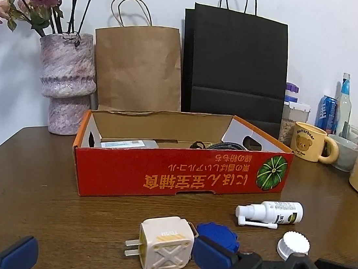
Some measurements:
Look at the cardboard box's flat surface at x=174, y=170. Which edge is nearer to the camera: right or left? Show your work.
Normal (right, down, forward): x=0.25, y=0.36, z=-0.90
Result: left
